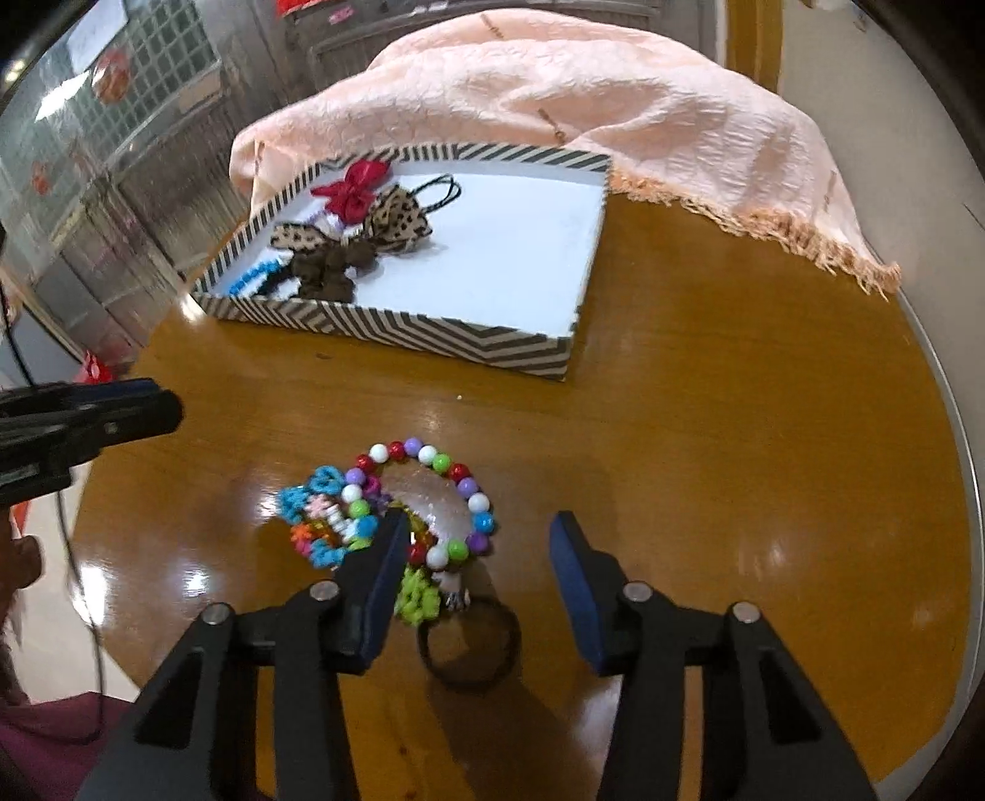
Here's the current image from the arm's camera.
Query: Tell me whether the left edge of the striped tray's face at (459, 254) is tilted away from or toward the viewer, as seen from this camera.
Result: Away from the viewer
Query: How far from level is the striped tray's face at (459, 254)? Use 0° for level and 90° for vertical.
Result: 2 deg
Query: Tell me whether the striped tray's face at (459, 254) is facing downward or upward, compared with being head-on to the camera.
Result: Upward
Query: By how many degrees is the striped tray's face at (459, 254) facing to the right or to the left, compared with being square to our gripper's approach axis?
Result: 11 deg to the left
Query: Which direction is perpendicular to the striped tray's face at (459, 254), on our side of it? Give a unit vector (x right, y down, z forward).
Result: (-0.10, -0.49, -0.87)
